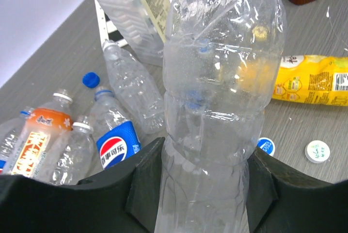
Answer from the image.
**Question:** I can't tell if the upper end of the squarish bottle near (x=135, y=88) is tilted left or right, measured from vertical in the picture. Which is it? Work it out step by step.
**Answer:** Ends: upper (x=106, y=41); lower (x=160, y=130)
Result: Left

